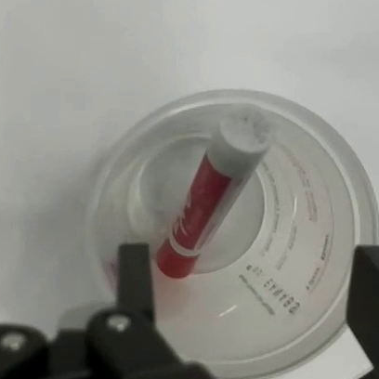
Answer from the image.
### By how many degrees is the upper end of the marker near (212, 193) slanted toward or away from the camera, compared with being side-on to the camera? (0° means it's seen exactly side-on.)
60° toward

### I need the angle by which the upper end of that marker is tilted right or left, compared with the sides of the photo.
29° right

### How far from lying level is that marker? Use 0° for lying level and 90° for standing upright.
56°

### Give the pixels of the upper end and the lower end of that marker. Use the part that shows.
(259, 109) and (166, 275)

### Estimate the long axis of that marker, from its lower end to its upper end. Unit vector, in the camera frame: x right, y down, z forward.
(0.23, -0.47, -0.85)

